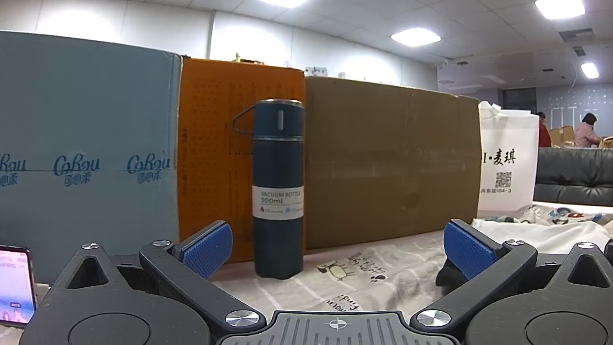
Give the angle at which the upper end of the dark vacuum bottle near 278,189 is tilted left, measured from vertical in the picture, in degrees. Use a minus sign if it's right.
0
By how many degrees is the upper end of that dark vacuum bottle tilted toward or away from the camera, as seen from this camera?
toward by 8 degrees
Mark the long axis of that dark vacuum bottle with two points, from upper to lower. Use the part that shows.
280,99 and 280,279
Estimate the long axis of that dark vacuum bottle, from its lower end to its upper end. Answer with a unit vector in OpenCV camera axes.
(0.01, -1.00, -0.08)
